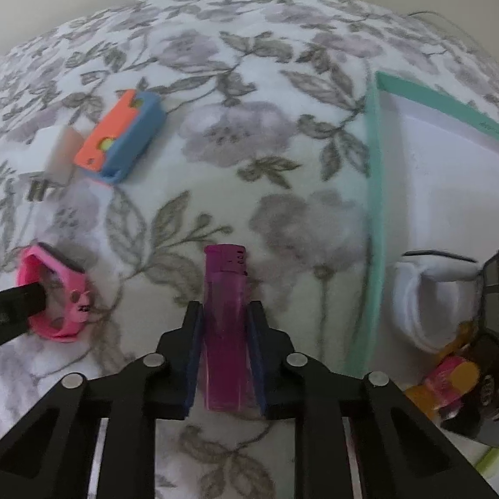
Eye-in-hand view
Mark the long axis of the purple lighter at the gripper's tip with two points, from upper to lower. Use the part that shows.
(223, 244) and (226, 411)

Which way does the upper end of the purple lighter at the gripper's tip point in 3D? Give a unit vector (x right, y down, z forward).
(-0.04, -0.97, 0.23)

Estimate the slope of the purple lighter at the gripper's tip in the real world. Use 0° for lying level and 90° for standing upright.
3 deg

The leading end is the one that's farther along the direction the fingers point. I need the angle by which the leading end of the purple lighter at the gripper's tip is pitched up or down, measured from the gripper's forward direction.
up by 59 deg

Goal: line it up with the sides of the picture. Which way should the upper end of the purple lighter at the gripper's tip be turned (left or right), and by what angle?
turn it right by 1 deg

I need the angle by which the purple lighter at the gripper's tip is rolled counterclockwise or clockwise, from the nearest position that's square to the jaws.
counterclockwise by 1 deg

